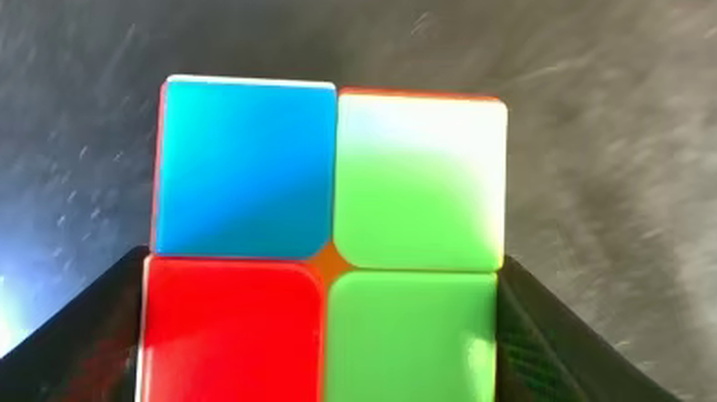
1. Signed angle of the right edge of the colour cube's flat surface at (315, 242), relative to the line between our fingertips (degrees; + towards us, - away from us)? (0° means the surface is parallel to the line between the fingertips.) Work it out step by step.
Normal (right, down, forward): [0.18, 0.07, -0.98]
Line between the fingertips: [1.00, 0.02, 0.06]
Result: -7
